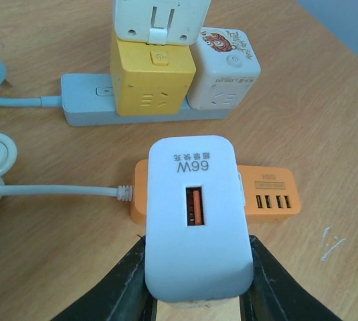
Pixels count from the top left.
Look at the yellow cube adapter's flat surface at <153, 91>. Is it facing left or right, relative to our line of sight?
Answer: right
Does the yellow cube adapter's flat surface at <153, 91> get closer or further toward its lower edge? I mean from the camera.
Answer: further
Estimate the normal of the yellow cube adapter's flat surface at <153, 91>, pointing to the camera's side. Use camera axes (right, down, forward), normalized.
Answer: x=0.24, y=0.90, z=-0.37
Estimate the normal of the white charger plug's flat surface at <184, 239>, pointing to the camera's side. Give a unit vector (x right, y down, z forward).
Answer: x=-0.04, y=-0.51, z=-0.86
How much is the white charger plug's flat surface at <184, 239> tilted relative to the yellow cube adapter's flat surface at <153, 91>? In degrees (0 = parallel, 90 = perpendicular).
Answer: 82 degrees
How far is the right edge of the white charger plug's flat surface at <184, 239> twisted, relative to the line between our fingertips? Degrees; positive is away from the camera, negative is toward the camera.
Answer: 2
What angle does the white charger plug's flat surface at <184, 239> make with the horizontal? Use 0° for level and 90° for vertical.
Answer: 18 degrees
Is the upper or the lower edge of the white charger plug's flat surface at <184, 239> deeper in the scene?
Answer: the upper edge
